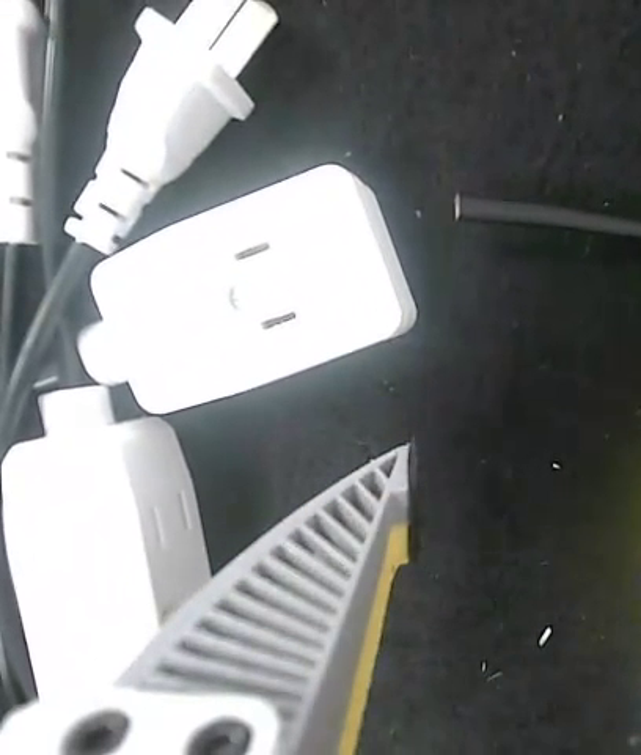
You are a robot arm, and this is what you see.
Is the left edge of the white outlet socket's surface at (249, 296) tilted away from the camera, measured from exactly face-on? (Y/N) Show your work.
Normal (right, down, forward): [-0.24, 0.06, -0.97]
Result: Y
